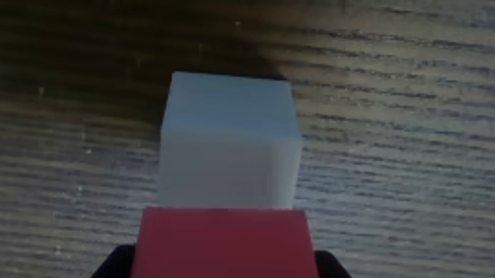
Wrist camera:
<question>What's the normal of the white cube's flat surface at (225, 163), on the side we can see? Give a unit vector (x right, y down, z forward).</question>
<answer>x=0.05, y=0.41, z=-0.91</answer>
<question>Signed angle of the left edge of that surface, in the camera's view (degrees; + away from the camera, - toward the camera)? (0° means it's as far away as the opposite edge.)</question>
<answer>-1</answer>
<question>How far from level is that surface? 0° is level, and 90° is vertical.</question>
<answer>5°</answer>
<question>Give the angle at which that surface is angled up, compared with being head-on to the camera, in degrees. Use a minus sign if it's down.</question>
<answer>-27</answer>
